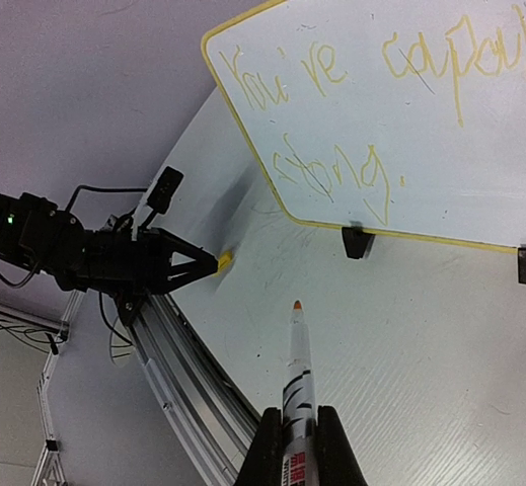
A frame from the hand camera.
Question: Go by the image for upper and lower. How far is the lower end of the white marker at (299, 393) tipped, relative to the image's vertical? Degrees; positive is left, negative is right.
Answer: 0

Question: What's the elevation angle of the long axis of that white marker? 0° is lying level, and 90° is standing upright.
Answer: 28°

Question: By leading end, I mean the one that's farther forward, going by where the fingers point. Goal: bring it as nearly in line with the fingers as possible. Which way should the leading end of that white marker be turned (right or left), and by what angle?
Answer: 0°

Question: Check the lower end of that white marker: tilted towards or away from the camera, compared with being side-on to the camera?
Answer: Towards the camera

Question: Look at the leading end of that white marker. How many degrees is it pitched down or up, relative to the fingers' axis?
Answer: 2° up

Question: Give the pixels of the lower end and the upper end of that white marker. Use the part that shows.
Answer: (298, 485) and (299, 301)

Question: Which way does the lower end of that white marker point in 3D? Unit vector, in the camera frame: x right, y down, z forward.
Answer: (-0.10, 0.47, -0.88)

